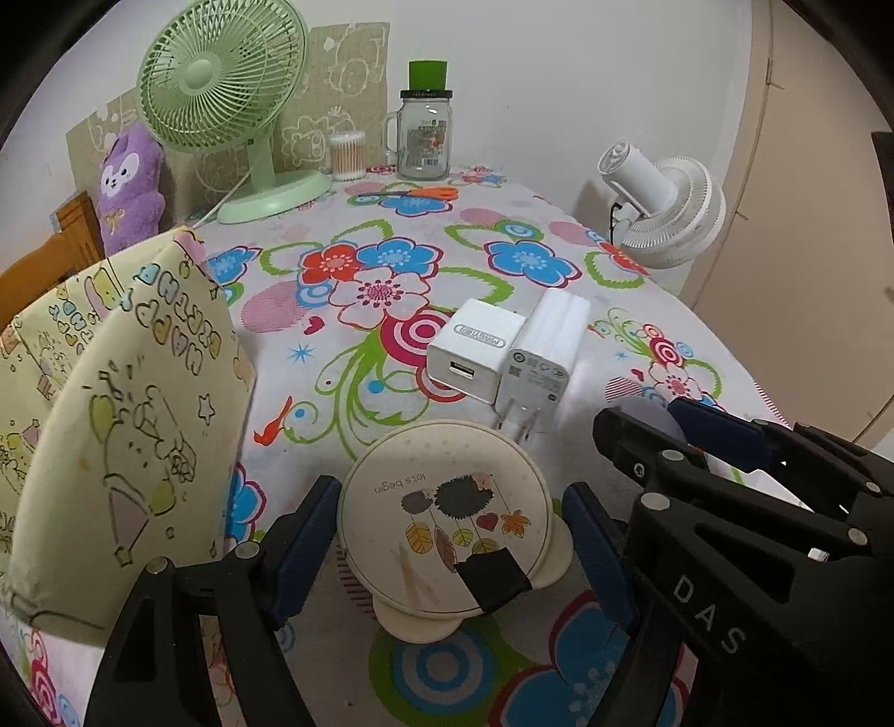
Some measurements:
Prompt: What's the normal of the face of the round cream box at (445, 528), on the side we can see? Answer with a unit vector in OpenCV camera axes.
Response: x=0.01, y=-0.70, z=-0.72

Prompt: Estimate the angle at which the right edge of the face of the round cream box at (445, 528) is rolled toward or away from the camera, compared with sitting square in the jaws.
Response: 0 deg.

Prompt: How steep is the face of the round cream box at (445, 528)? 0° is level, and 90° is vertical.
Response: 2 deg.

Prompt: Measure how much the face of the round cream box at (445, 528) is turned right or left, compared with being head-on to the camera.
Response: 0 deg.

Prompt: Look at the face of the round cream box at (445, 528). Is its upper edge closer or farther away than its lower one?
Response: Farther away.

